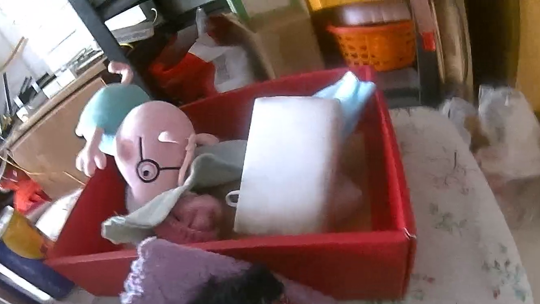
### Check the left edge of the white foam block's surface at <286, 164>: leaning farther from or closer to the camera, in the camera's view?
farther from the camera

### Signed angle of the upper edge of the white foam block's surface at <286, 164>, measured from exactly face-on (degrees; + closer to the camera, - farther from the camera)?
-20

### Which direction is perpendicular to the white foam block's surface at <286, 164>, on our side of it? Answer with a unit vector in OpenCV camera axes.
(-0.37, -0.36, -0.86)

